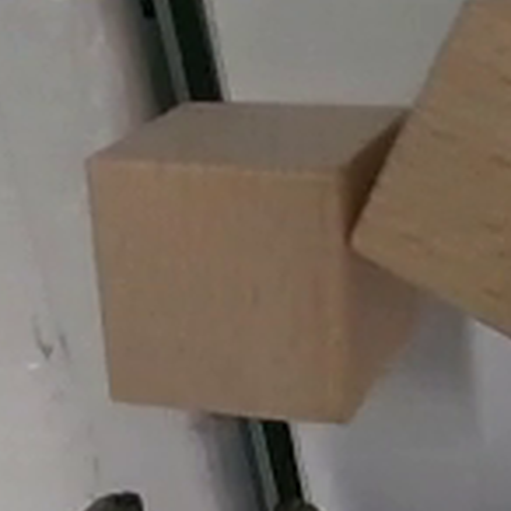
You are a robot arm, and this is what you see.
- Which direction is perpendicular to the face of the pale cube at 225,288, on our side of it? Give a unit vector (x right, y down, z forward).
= (-0.35, 0.29, -0.89)
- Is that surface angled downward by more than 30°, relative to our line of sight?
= no
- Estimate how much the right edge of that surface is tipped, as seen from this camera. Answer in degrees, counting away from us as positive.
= -23
